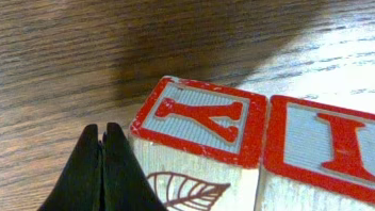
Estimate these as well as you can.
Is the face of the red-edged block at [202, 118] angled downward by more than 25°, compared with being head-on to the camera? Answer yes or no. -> no
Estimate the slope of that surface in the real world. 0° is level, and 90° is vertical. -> 85°
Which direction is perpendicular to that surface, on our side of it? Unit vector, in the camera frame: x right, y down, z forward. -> [0.06, -0.77, -0.63]
